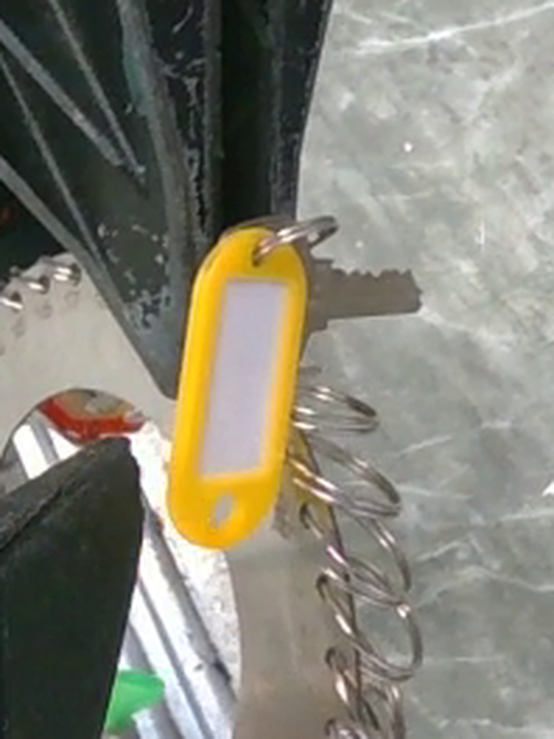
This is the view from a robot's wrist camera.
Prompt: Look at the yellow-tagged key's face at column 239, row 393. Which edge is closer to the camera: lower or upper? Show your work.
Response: Normal (right, down, forward): (0.59, 0.24, -0.77)
Result: upper

